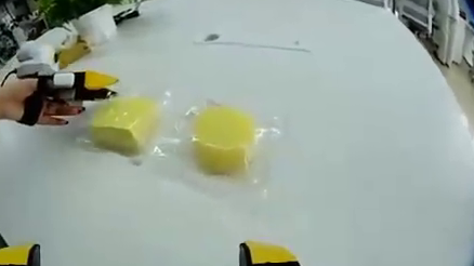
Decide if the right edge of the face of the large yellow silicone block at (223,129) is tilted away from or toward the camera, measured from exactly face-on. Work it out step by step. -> Normal (right, down, forward): [-0.08, -0.65, -0.75]
Result: Toward.
